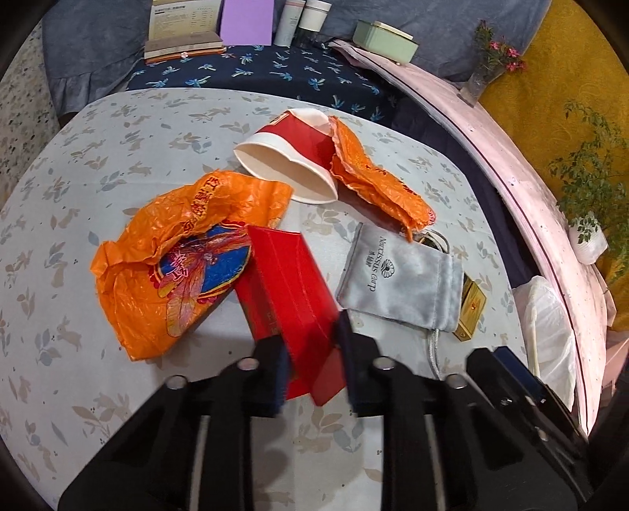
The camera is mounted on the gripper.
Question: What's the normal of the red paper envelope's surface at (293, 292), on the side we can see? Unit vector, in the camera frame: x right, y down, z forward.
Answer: (0.52, -0.47, -0.71)

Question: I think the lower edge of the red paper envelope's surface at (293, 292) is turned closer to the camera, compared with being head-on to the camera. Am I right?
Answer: Yep.

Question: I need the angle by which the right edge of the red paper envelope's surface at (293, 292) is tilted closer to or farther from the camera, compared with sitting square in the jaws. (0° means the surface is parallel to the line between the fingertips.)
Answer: Farther by 31 degrees.

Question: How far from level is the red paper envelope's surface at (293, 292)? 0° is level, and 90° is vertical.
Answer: 16 degrees.

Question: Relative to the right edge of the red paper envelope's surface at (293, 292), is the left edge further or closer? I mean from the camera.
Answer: Closer.

